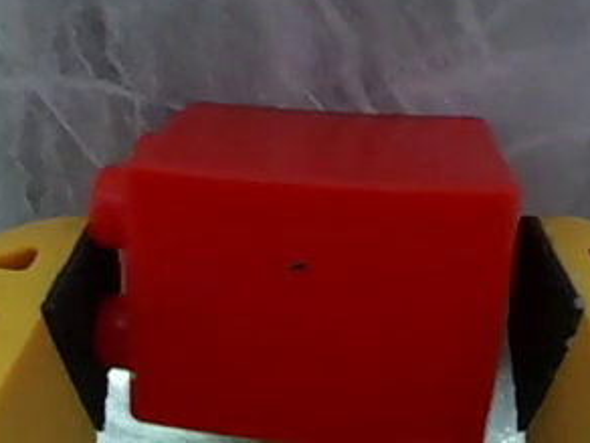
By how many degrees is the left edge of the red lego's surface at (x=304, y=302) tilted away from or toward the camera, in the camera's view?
4° away from the camera
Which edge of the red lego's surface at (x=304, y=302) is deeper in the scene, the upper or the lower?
the lower edge
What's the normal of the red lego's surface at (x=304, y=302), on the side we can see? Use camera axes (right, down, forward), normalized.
(-0.08, 0.34, -0.94)
